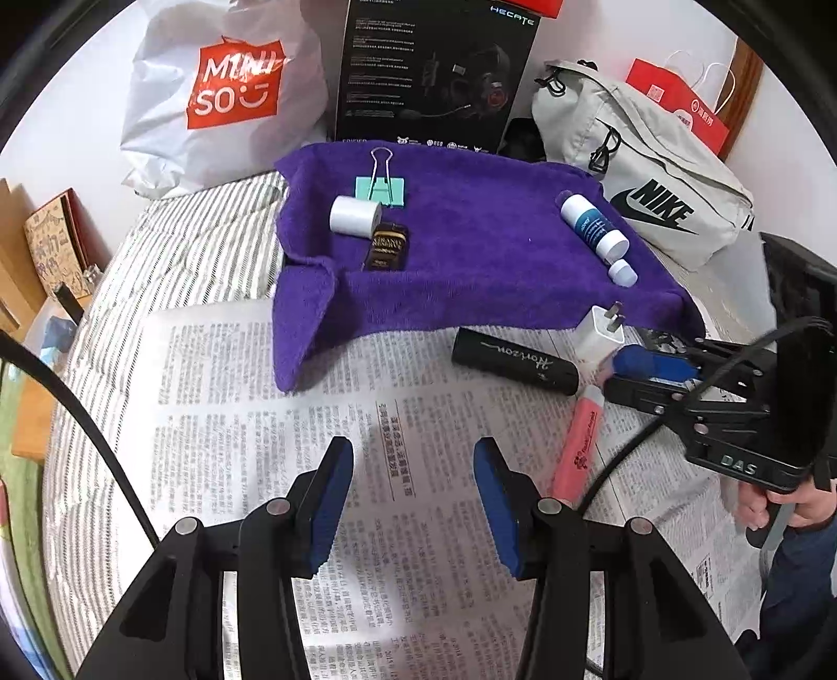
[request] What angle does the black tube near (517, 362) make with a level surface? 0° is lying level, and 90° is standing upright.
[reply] 2 degrees
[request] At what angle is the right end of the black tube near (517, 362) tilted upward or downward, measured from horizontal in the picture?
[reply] downward by 18 degrees
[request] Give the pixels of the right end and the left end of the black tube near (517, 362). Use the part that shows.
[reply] (579, 383) and (453, 343)
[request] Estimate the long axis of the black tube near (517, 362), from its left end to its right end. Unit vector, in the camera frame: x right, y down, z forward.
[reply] (0.96, 0.28, -0.05)
